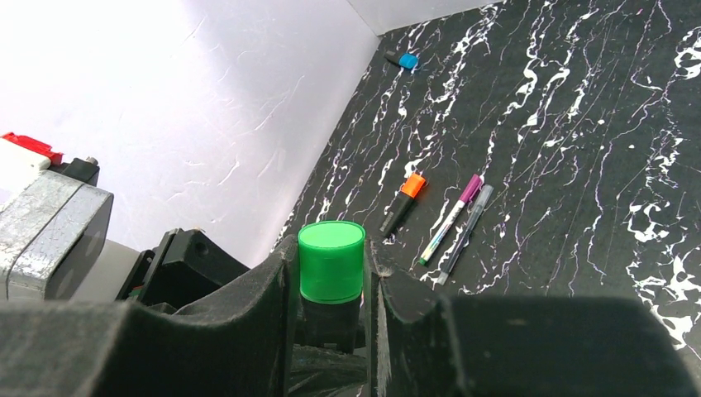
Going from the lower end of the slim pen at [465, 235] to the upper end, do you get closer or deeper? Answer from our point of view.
Deeper.
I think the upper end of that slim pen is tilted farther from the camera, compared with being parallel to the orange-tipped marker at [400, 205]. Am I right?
Yes.
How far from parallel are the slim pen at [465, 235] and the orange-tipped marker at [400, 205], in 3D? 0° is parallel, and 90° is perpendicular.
11 degrees.
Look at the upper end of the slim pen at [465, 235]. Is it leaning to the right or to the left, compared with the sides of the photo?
To the right.
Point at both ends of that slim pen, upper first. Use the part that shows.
[489, 185] and [440, 284]
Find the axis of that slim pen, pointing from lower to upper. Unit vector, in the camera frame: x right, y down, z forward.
(0.48, -0.87, 0.12)
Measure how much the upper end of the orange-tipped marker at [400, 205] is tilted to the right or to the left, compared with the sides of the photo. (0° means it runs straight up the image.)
31 degrees to the right.
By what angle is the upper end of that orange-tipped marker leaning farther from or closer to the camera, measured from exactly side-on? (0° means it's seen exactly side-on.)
1 degree closer to the camera.
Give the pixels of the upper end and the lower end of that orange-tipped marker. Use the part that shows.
[419, 175] and [382, 236]
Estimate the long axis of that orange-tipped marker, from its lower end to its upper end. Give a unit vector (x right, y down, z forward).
(0.51, -0.86, -0.07)
